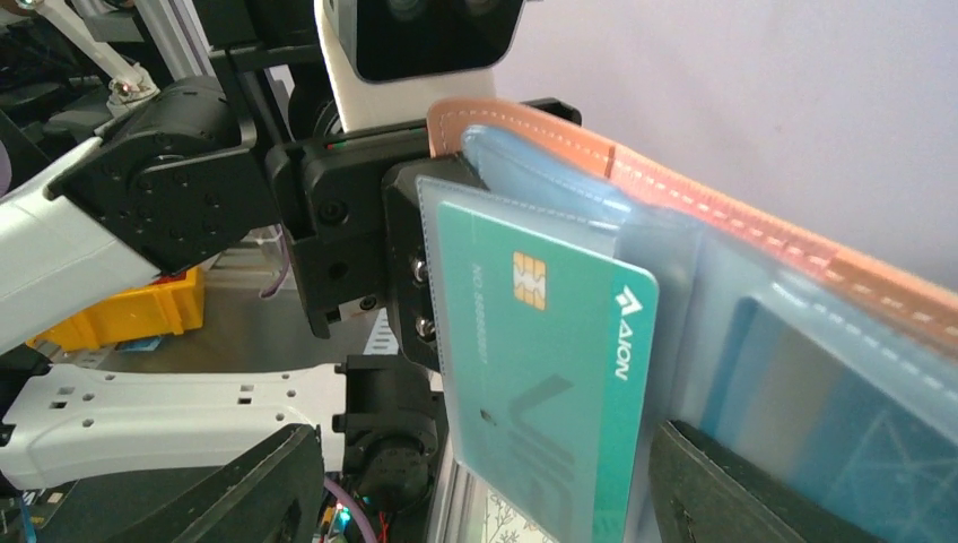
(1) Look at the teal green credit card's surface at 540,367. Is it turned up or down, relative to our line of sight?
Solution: Down
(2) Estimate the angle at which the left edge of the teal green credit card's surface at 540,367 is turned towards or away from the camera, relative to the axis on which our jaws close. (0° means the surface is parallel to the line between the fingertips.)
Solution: 42 degrees away
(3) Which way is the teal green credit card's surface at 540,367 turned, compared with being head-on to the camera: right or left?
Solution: Left
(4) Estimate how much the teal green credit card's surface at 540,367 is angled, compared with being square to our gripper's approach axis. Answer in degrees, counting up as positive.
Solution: -6
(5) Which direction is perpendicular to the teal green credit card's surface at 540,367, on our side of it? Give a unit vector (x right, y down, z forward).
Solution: [-0.69, 0.39, -0.62]
